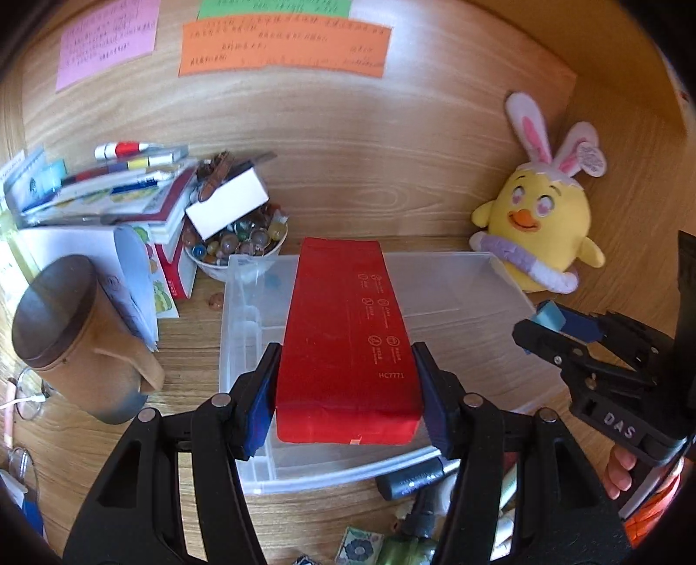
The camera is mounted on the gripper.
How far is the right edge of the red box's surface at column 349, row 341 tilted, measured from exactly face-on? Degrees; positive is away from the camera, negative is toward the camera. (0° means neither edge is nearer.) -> 7
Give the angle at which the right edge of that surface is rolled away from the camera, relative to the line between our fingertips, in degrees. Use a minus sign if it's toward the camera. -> 4
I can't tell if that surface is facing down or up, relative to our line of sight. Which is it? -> up
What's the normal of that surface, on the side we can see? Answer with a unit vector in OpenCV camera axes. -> x=0.08, y=-0.81, z=-0.58
